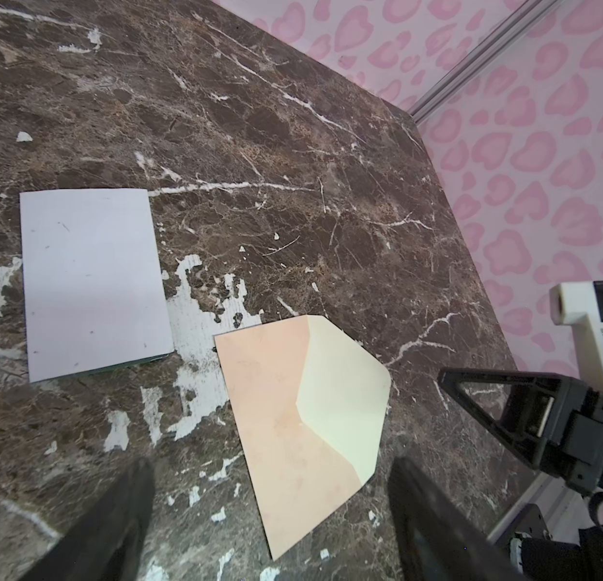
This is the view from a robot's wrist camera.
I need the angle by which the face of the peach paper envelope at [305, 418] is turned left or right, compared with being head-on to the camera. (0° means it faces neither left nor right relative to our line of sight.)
Right by 40 degrees

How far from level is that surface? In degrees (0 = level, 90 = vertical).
0 degrees

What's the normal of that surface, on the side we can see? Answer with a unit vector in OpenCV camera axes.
(0.63, -0.36, -0.69)

